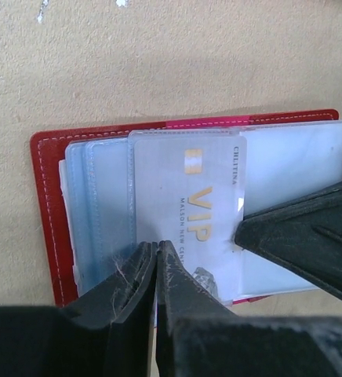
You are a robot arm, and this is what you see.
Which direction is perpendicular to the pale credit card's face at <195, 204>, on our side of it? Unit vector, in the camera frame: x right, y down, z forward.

(0.35, 0.26, -0.90)

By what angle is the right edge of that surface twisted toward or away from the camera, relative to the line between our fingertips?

Away by 21°

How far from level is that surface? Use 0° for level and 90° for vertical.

5°

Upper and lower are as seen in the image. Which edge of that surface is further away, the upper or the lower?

Lower

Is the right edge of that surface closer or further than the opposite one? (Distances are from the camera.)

Further

